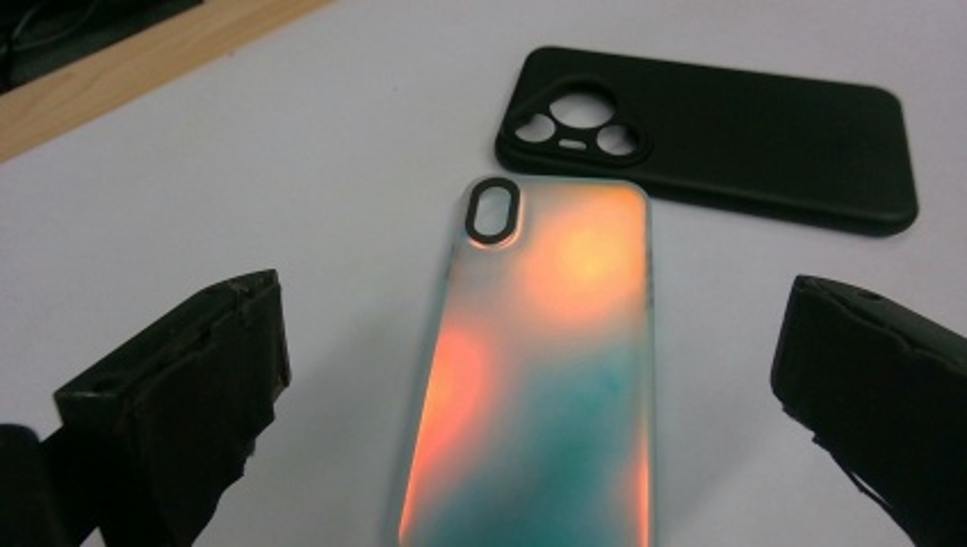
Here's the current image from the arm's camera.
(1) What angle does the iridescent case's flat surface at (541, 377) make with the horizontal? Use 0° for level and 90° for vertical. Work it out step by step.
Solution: Normal (right, down, forward): [-0.05, -0.48, -0.88]
Up: [-0.06, -0.49, -0.87]
Result: 1°
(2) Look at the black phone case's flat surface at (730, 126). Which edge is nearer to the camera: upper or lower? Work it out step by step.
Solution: Normal (right, down, forward): [-0.05, -0.48, -0.88]
Result: lower
